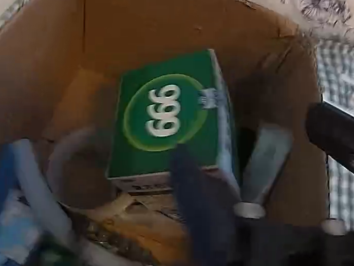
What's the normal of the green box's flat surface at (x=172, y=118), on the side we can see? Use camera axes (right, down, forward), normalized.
x=-0.28, y=-0.44, z=-0.85
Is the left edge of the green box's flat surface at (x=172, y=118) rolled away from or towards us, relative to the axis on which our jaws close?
away
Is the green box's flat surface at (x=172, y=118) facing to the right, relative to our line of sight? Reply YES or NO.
NO
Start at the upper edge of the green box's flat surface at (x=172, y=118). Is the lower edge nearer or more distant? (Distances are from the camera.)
nearer
